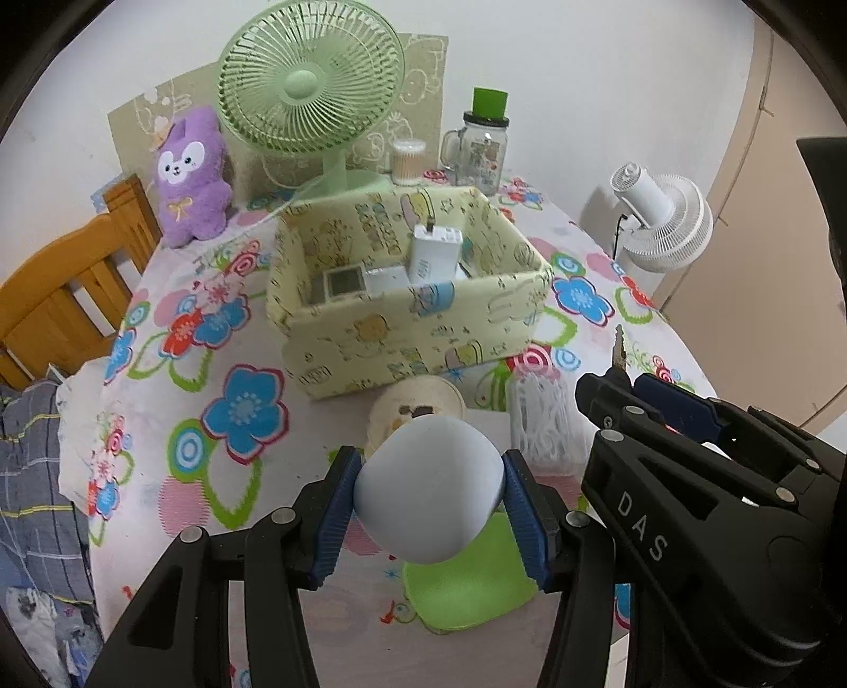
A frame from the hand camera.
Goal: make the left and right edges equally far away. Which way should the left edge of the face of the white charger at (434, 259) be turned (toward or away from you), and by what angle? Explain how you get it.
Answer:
Normal (right, down, forward): x=0.00, y=0.76, z=-0.65
Result: turn it away from me by 2 degrees
